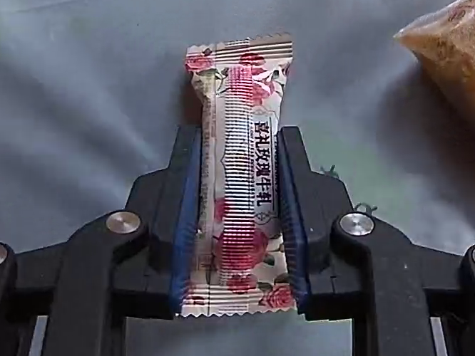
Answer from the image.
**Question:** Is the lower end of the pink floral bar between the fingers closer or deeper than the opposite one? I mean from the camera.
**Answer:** Closer

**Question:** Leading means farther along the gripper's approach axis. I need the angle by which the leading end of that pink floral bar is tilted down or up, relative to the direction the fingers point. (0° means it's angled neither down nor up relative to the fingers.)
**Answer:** Up by 42°

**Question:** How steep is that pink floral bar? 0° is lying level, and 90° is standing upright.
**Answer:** 1°

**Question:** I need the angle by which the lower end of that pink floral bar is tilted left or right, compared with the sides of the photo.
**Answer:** Right by 1°

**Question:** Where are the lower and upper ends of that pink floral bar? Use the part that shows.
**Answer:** x=241, y=316 and x=238, y=35

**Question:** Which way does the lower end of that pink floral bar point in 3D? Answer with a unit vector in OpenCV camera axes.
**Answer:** x=0.01, y=0.97, z=-0.22

